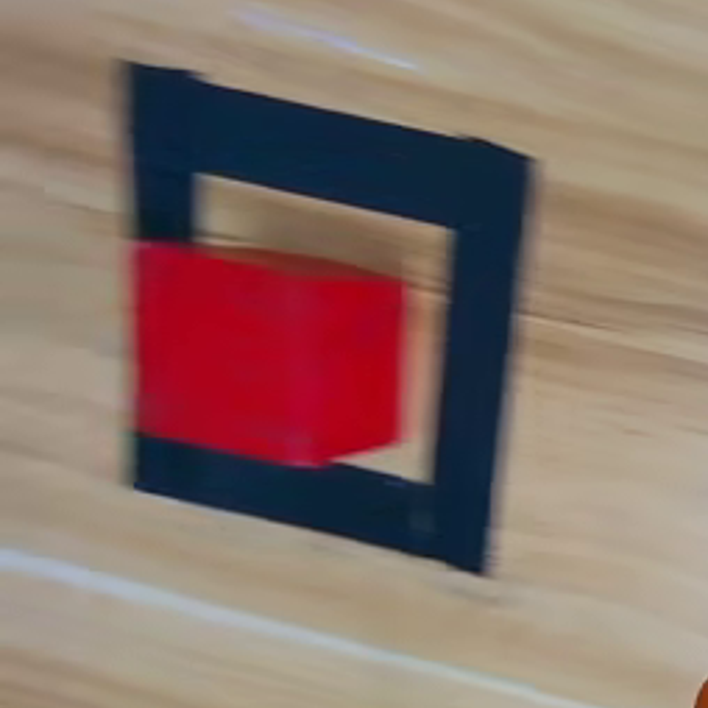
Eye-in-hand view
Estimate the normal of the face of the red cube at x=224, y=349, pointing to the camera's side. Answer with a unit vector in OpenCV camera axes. x=-0.54, y=0.14, z=-0.83
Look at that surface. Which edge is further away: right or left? The left edge.
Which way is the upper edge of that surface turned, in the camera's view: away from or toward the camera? Toward the camera.
